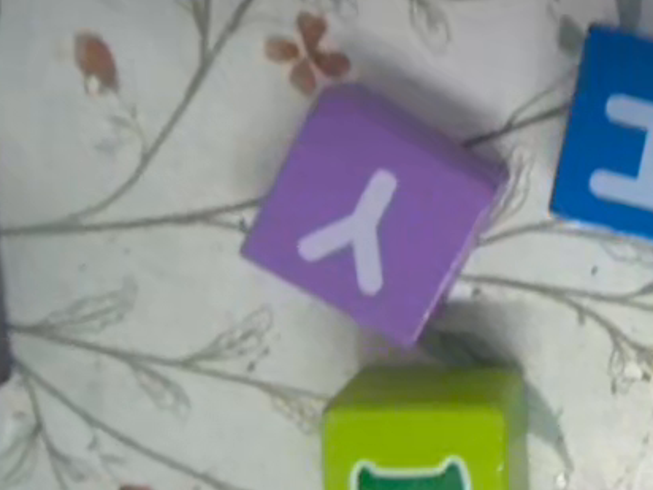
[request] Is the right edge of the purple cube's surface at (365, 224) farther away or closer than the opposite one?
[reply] Closer.
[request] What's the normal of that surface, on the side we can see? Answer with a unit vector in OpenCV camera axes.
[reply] (-0.35, 0.15, -0.93)
